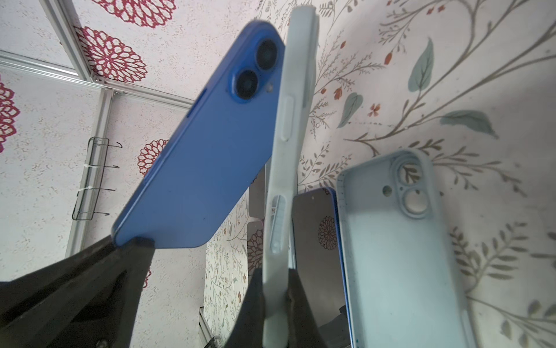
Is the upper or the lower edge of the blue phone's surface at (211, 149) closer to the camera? the upper edge
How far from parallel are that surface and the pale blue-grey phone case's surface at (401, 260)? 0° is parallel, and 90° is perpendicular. 75°
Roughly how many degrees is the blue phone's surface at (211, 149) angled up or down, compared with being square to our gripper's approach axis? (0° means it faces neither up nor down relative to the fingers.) 19° down
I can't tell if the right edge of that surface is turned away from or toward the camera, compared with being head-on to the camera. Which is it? away from the camera
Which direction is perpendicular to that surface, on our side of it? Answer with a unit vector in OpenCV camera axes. x=0.56, y=0.61, z=-0.56
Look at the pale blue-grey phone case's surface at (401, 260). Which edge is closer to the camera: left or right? the right edge
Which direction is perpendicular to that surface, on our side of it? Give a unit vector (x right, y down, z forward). x=-0.86, y=-0.09, z=-0.50
